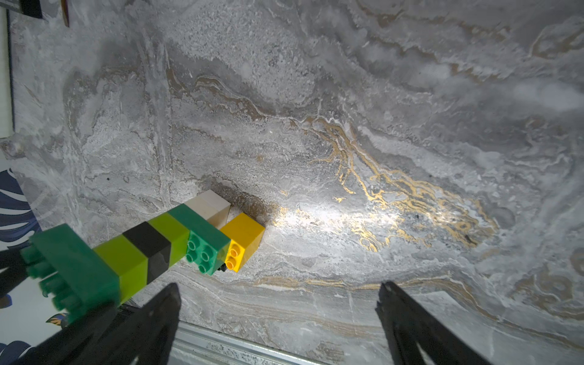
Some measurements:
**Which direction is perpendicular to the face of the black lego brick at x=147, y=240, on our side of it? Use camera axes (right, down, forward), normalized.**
(0.34, -0.82, -0.46)

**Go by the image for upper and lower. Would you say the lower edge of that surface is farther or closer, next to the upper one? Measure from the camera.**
closer

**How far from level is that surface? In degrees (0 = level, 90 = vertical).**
88°

